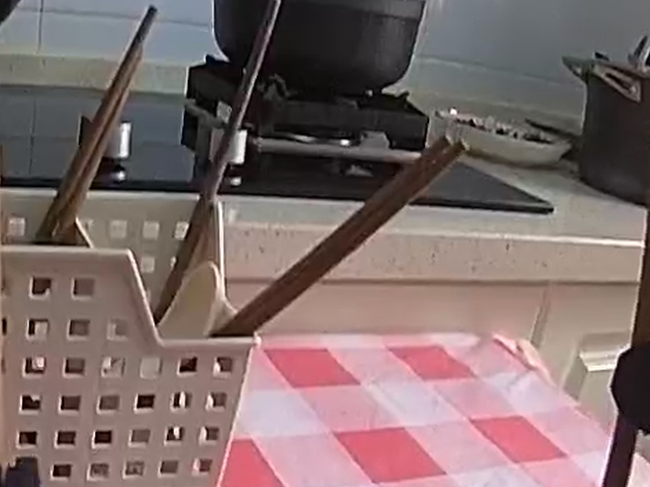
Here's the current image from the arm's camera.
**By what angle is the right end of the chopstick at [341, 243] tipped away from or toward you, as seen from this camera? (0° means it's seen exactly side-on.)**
Toward me by 21°

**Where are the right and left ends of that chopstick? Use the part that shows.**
[458, 140] and [220, 343]

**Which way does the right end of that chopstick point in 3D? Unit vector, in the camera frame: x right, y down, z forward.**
[0.71, -0.60, -0.37]

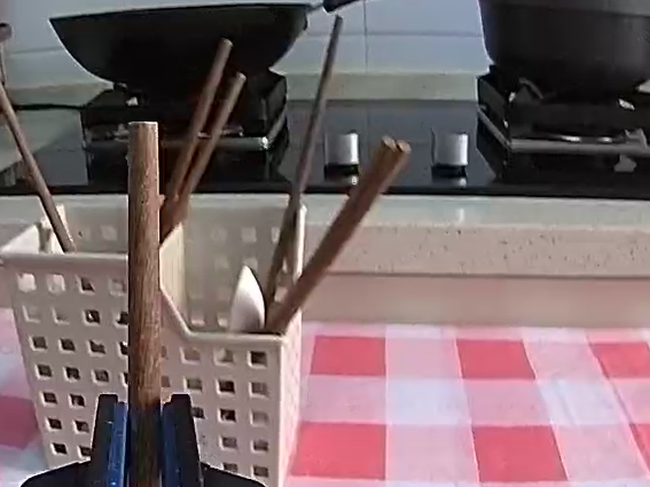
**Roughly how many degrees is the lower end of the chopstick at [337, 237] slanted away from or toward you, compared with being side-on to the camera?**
Away from me by 45°

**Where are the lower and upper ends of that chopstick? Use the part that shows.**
[271, 333] and [401, 139]

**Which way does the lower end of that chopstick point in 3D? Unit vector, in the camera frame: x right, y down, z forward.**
[-0.39, 0.59, 0.71]

